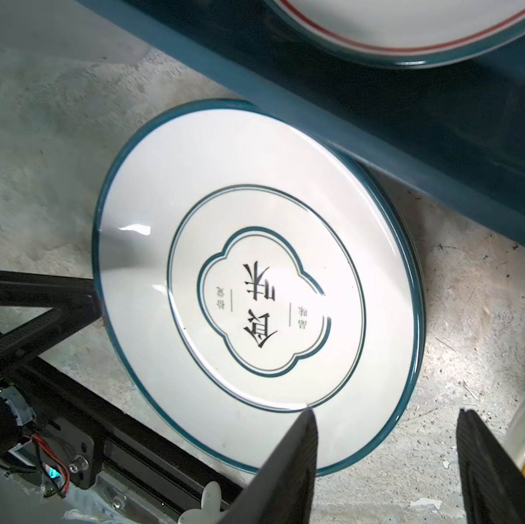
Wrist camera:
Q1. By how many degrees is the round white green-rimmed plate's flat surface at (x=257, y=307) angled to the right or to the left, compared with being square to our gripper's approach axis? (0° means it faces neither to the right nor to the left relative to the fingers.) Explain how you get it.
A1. Normal (right, down, forward): x=-0.56, y=0.24, z=-0.79
Fingers: x=0.33, y=-0.46, z=0.82
Result: 13 degrees left.

